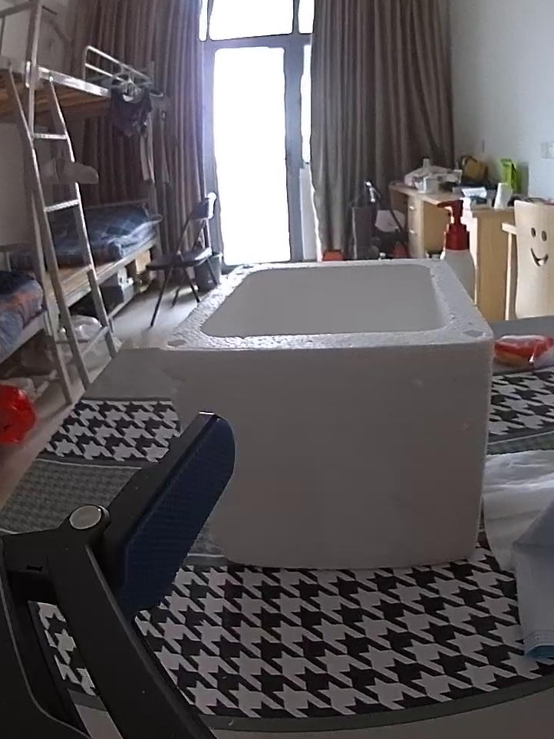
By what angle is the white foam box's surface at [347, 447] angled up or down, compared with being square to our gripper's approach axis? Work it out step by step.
Normal (right, down, forward): x=-0.15, y=0.44, z=-0.88
Fingers: x=0.28, y=-0.44, z=0.85
Result: 0°
